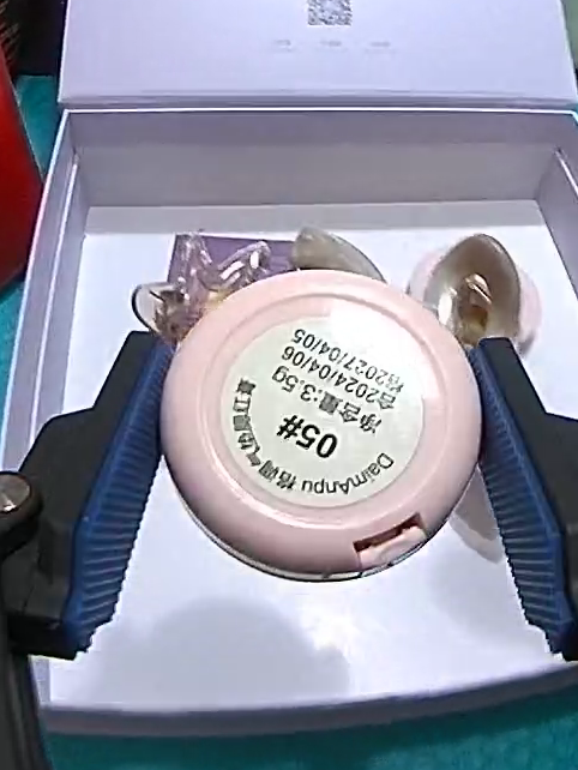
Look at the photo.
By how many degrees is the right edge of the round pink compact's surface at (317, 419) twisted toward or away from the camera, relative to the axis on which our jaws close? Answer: away by 1 degree
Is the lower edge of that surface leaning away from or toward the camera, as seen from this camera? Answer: toward
